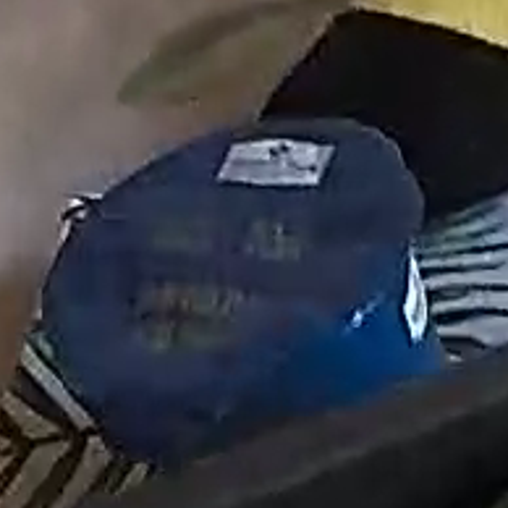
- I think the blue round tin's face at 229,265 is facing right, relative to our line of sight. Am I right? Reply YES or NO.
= NO
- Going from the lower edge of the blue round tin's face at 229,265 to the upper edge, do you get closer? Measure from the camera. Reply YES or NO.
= NO
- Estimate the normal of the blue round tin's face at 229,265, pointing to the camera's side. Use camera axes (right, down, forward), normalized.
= [-0.34, -0.71, -0.61]
